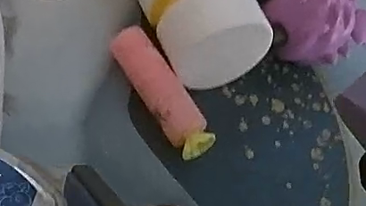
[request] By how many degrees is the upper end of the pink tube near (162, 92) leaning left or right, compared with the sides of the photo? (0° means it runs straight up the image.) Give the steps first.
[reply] Ends: upper (119, 32); lower (204, 153)
Result: 35 degrees left
